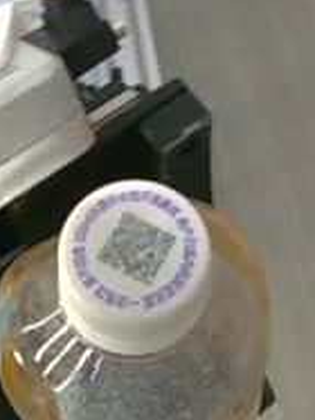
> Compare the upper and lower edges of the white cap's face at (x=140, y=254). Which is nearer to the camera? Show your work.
Normal (right, down, forward): [-0.03, -0.34, -0.94]
Result: Lower
